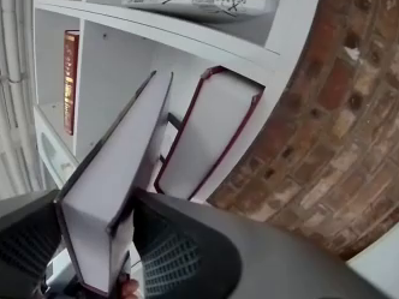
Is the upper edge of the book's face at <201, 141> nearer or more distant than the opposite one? nearer
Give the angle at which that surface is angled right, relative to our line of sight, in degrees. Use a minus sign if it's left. -27
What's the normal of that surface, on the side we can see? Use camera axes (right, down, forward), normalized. (-0.43, 0.39, -0.81)
